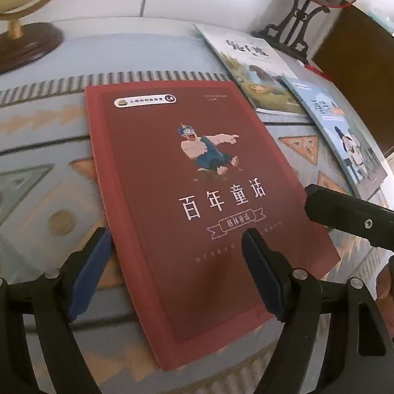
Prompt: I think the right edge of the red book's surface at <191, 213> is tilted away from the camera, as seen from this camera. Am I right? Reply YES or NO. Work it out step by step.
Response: Normal (right, down, forward): [0.31, -0.39, -0.87]
Result: YES

